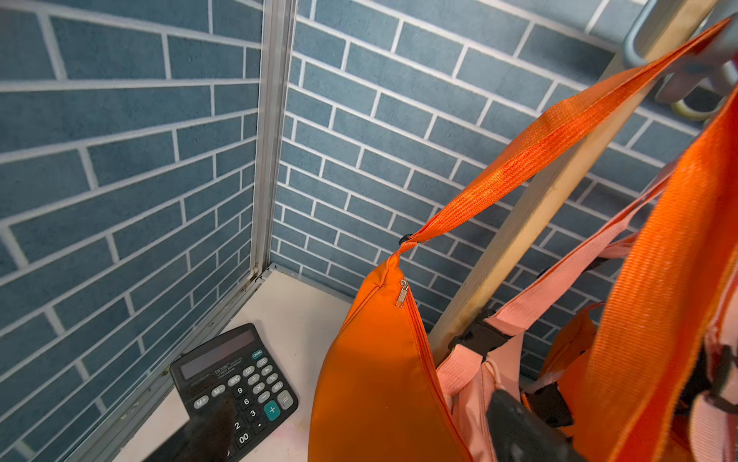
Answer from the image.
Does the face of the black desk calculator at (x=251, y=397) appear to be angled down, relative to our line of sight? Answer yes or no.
No
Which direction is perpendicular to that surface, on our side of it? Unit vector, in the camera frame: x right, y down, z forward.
x=0.40, y=-0.78, z=-0.48
